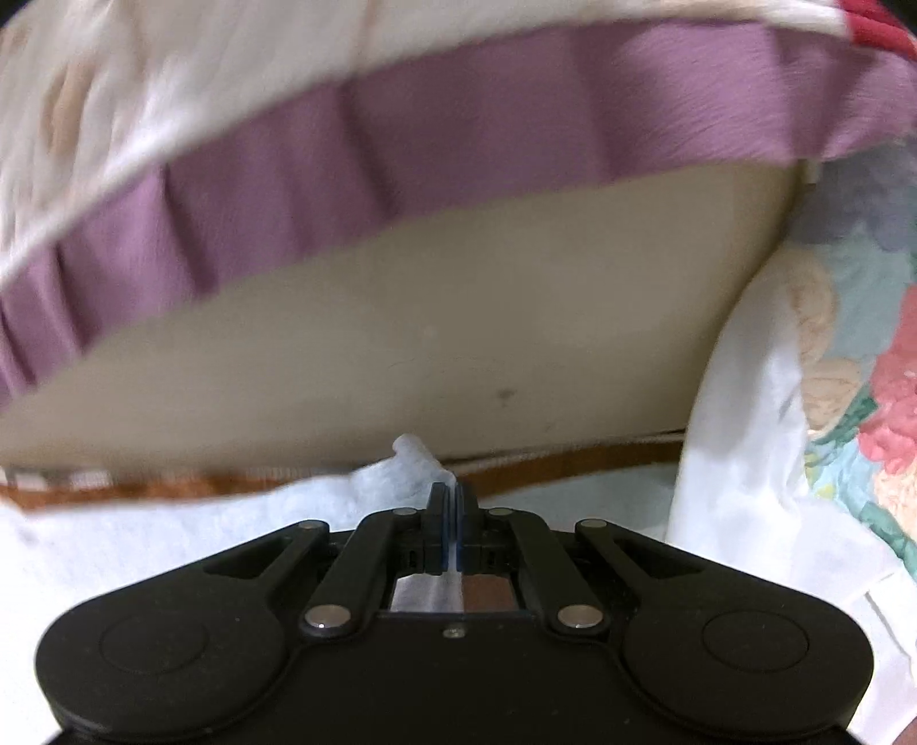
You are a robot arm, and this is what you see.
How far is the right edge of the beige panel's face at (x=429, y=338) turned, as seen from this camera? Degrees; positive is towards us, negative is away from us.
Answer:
-5
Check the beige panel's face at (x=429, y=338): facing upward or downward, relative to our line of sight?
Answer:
downward
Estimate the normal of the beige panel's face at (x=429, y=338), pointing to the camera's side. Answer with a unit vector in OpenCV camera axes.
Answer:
(0.12, 0.68, -0.73)
